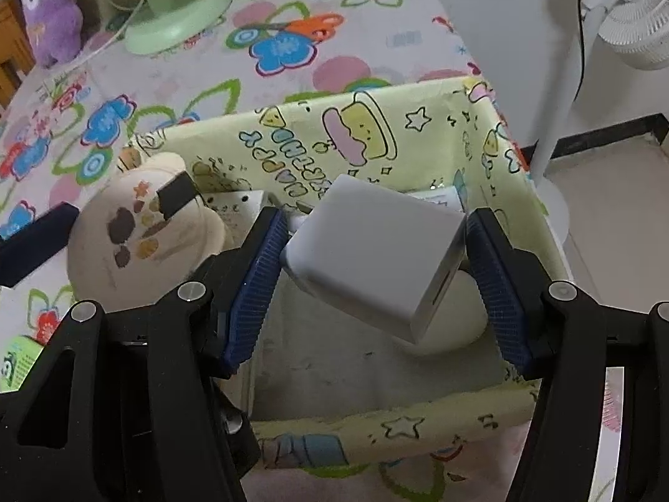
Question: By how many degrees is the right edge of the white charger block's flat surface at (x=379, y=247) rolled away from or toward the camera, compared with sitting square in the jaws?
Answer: 8° toward.

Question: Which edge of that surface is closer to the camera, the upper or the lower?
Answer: Lower.

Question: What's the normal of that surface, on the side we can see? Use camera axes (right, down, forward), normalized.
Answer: (-0.22, -0.40, -0.89)

